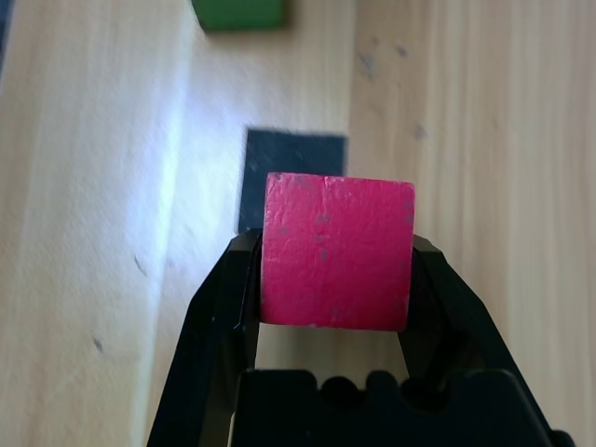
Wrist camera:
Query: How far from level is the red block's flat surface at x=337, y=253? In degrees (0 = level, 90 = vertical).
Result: 7°
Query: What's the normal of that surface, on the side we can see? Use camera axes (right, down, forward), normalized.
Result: [0.02, 0.00, -1.00]
